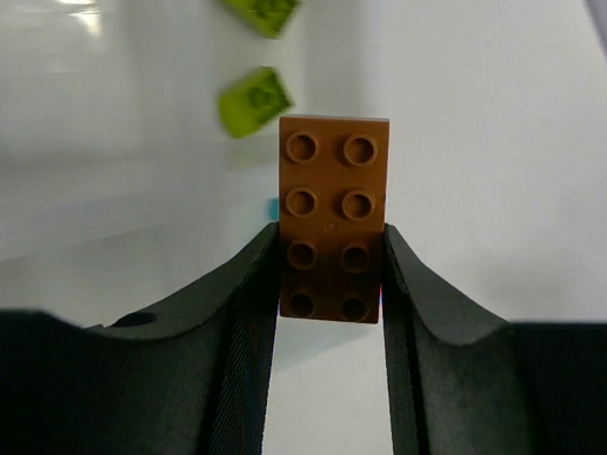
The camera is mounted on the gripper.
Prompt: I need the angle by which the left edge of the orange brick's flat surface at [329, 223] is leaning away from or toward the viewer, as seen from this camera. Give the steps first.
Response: Normal (right, down, forward): [-0.15, 0.31, -0.94]
Result: 6 deg away from the viewer.

